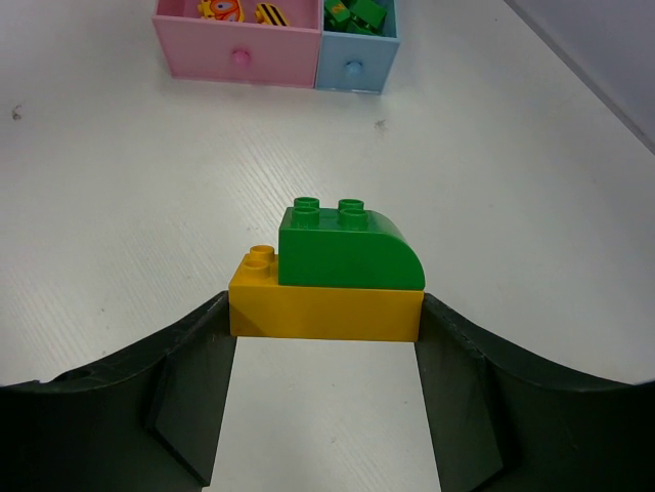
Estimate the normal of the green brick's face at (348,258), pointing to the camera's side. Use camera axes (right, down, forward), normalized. x=0.03, y=0.30, z=-0.95
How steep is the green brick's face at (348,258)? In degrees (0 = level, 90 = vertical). 36 deg.
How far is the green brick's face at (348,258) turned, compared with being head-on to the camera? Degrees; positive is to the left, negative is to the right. -5
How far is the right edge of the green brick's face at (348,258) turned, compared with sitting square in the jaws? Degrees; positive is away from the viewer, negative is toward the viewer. 2
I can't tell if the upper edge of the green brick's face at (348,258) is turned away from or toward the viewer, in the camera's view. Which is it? Toward.
